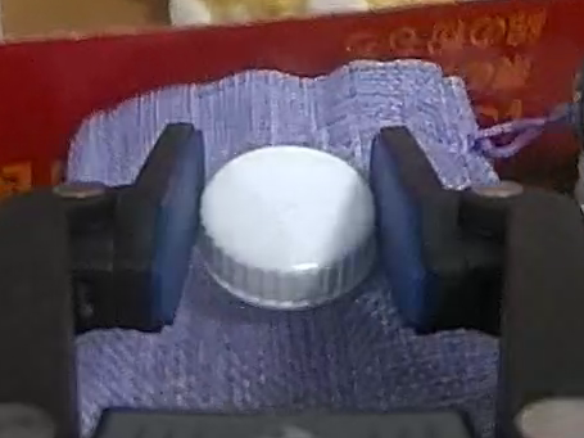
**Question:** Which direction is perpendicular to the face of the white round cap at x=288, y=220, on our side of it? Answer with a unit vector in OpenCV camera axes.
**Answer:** x=0.02, y=-0.58, z=-0.81

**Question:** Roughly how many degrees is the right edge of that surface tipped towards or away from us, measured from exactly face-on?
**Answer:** Away by 1°.

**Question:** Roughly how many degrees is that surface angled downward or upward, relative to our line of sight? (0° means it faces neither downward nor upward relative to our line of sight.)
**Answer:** Up by 36°.

